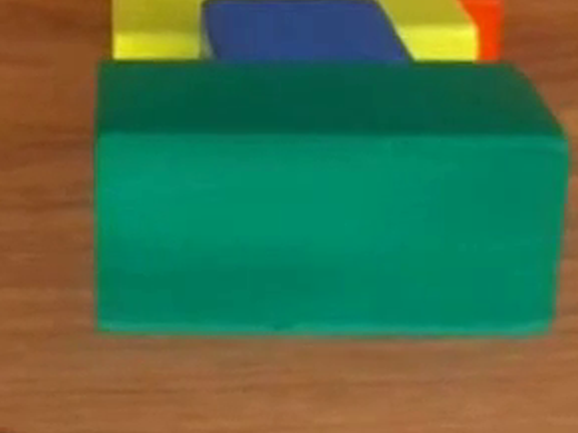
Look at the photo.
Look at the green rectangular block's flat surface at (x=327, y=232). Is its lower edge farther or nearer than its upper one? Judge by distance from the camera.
farther
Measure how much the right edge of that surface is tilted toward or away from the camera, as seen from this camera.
4 deg away
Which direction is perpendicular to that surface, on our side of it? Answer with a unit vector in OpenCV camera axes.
(0.04, 0.35, -0.94)
